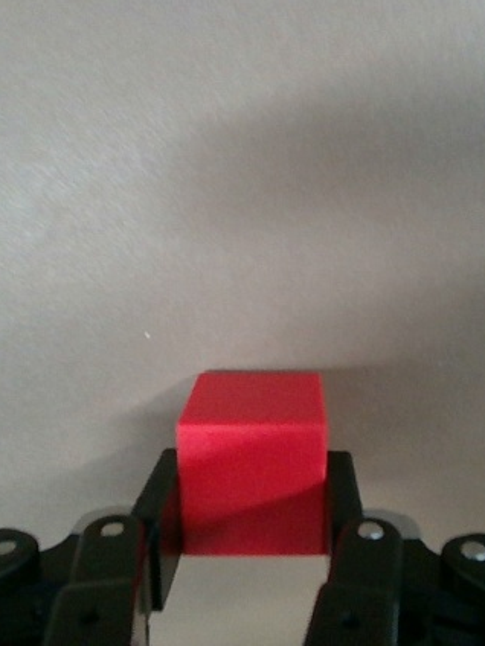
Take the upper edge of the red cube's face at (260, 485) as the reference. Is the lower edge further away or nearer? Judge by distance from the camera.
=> further away
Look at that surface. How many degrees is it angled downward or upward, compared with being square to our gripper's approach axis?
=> downward by 3 degrees
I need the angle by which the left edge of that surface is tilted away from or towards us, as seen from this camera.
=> away from us by 4 degrees
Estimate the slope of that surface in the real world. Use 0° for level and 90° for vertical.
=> 2 degrees
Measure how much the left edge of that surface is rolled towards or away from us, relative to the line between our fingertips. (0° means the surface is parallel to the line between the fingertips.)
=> 0 degrees
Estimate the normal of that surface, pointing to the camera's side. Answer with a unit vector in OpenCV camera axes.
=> [-0.09, 0.21, -0.97]
